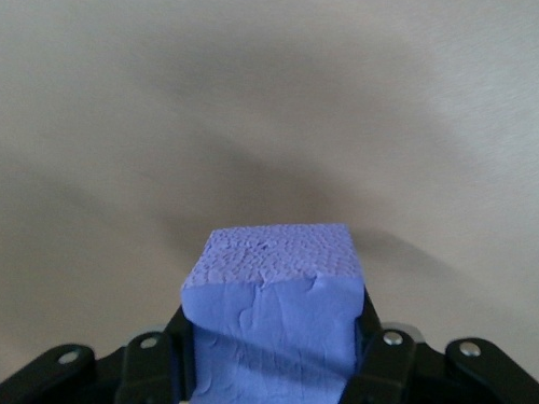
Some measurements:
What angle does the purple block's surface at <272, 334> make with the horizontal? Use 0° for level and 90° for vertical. 14 deg
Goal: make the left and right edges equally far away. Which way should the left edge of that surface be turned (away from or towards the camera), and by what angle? turn it towards the camera by 3 deg
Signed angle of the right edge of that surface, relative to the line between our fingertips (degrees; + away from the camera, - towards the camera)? 1
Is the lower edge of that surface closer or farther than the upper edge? farther
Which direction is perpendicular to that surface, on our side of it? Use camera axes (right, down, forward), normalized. [-0.07, 0.18, -0.98]
